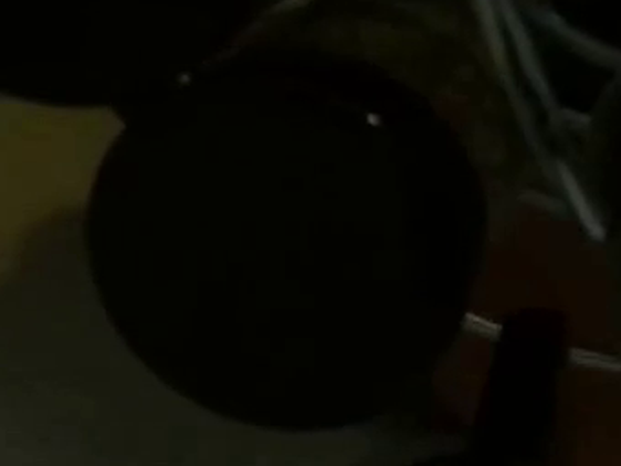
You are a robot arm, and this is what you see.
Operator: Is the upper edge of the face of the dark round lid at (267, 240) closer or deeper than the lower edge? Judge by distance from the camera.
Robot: closer
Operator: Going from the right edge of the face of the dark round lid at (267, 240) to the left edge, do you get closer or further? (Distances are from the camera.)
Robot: further
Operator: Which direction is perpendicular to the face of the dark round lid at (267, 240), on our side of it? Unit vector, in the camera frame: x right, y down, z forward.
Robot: [-0.26, 0.34, -0.90]
